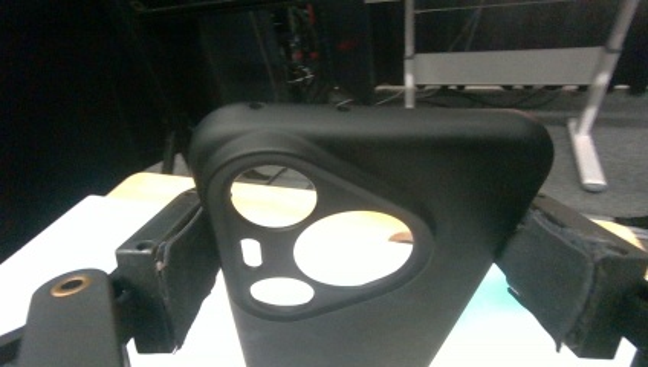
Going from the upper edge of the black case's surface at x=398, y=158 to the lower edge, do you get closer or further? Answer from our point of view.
Further
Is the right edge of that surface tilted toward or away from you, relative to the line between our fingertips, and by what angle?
2° away from me
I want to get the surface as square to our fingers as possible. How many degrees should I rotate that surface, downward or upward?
Turn it 13° upward
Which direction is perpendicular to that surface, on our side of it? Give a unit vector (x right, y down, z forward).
[0.03, 0.52, -0.86]
